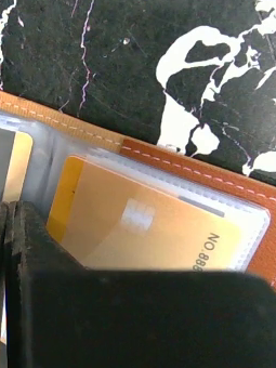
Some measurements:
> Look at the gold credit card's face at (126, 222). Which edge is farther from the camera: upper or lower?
lower
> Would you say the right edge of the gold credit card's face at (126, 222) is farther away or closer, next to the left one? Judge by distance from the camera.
closer
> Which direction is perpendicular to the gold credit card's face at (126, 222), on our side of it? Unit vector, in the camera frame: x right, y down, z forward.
[-0.14, 0.31, -0.94]
